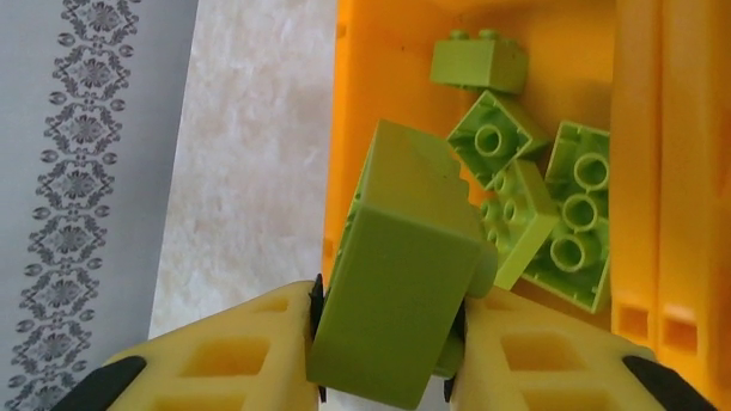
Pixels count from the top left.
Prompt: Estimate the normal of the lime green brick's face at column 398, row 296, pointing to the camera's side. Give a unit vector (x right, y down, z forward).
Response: [-0.06, 0.34, -0.94]

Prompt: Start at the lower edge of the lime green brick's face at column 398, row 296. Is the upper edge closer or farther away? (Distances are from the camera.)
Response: Closer

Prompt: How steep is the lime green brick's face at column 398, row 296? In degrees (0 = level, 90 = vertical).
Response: 46°

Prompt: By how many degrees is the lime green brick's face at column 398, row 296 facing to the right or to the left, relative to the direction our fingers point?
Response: To the left by 2°

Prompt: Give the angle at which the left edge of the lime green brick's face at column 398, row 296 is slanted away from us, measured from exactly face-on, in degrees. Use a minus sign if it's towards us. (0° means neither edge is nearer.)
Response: 0

